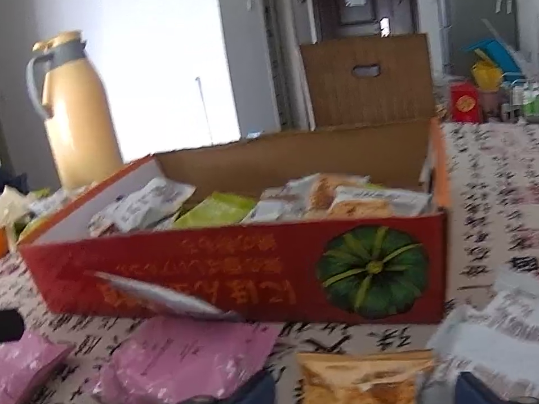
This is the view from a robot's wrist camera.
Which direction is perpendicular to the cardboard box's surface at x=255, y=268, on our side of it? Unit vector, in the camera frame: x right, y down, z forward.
(-0.31, 0.45, -0.84)

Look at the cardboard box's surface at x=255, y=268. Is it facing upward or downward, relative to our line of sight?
Downward.

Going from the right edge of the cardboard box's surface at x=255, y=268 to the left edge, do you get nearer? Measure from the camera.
Nope.

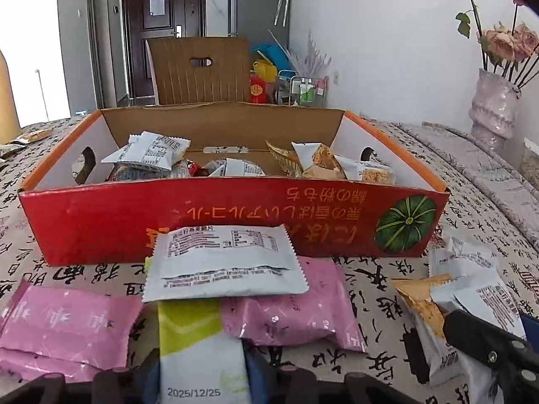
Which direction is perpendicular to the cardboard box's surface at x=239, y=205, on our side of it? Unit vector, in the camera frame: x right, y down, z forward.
(0.19, 0.57, -0.80)

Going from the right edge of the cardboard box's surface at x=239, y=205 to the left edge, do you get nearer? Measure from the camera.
Yep.

